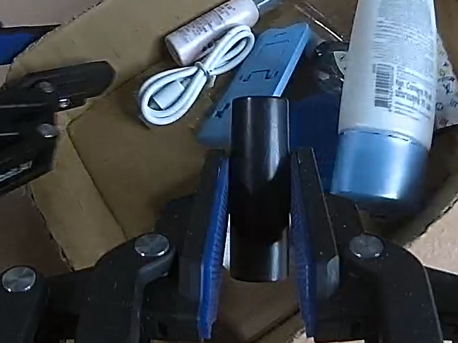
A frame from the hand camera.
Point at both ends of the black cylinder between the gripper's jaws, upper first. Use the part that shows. 259,97 and 259,281
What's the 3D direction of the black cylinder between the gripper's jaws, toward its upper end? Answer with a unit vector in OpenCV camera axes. x=0.01, y=-1.00, z=-0.03
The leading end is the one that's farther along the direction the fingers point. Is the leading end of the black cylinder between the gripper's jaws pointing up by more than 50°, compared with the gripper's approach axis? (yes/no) Yes
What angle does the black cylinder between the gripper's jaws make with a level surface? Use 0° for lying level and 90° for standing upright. 19°
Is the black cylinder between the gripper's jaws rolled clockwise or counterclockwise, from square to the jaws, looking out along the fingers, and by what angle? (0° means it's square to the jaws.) 0°
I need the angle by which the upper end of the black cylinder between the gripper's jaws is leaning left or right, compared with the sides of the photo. 0°
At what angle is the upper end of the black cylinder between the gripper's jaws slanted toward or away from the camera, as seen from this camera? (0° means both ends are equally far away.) Toward by 4°
